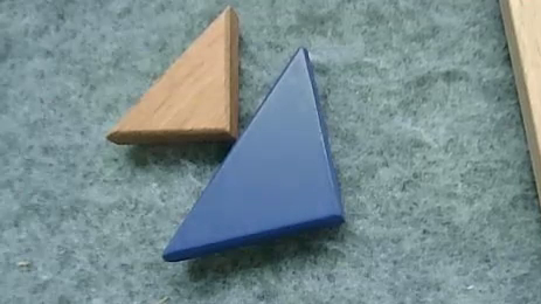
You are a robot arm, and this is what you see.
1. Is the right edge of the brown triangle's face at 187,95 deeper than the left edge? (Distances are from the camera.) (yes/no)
No
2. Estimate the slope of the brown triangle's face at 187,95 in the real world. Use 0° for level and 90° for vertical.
2°
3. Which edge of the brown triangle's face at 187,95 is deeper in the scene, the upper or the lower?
Upper
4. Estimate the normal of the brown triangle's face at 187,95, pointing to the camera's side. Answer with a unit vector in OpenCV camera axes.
[-0.27, -0.33, -0.91]
